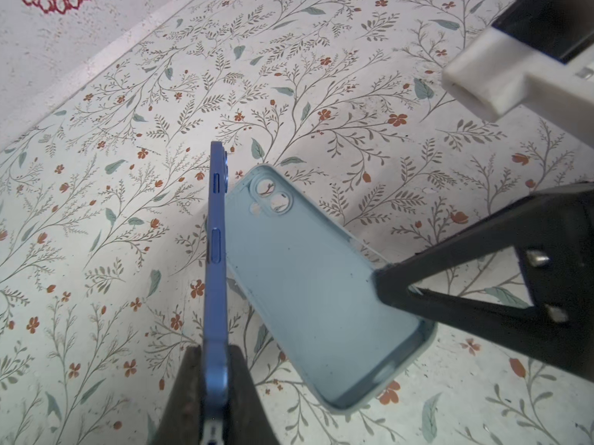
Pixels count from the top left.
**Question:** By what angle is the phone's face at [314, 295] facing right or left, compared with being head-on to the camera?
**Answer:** 15° right

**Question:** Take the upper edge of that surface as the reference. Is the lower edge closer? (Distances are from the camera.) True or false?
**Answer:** True

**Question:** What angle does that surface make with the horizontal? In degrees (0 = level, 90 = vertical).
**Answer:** 10°

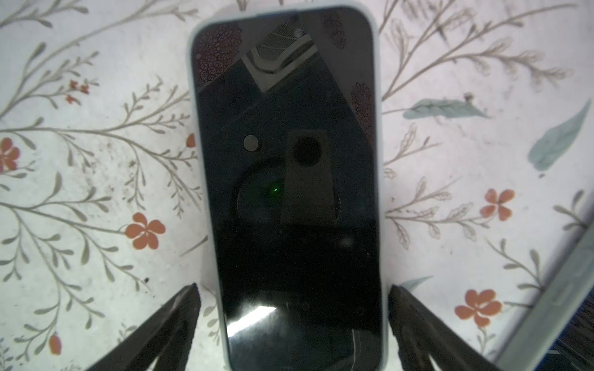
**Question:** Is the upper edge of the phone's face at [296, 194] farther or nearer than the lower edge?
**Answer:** Nearer

